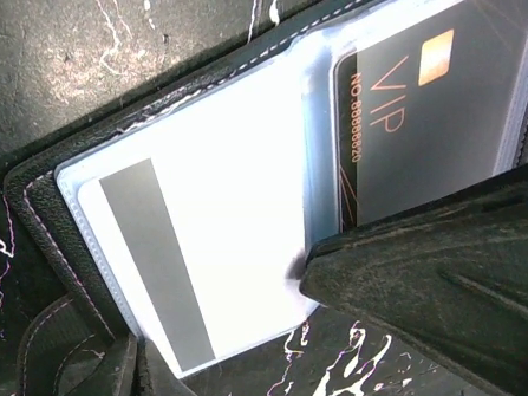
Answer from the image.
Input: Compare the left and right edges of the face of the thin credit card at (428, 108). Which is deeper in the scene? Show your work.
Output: Normal (right, down, forward): [0.49, 0.47, -0.73]
Result: right
